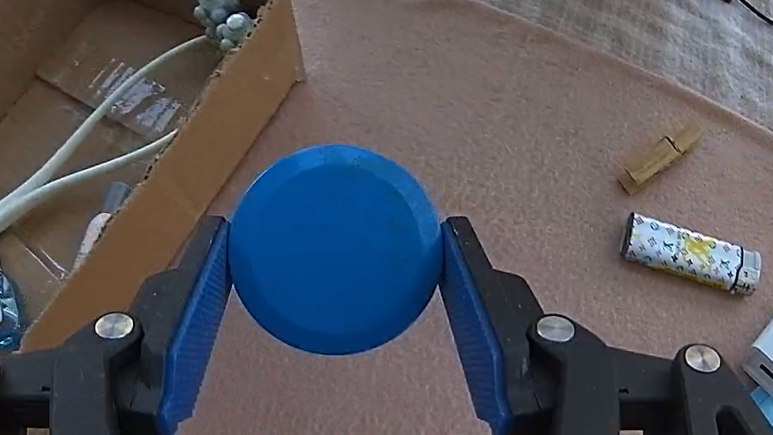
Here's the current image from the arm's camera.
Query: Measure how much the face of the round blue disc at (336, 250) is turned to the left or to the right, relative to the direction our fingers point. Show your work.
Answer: Normal (right, down, forward): (0.07, -0.02, -1.00)
Fingers: (-0.10, -0.47, 0.88)
Result: 2° to the left
